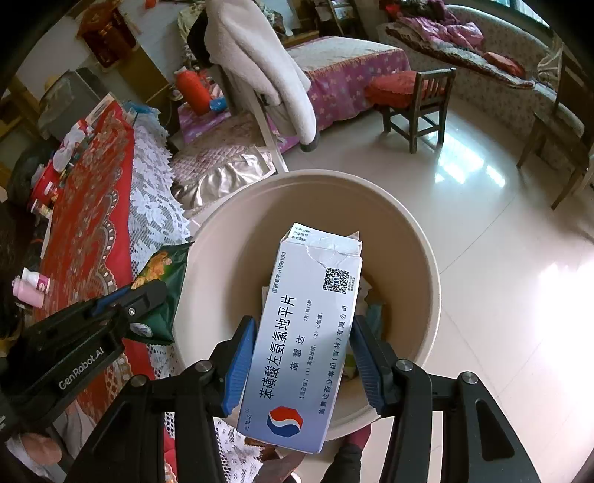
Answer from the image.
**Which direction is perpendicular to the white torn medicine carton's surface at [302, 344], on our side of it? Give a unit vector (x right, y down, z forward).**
[-0.07, -0.46, -0.89]

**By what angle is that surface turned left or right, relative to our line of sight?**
3 degrees left

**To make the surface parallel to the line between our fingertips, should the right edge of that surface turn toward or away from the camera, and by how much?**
turn it 4 degrees away from the camera

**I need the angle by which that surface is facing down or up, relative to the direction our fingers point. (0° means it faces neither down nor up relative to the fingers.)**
37 degrees up

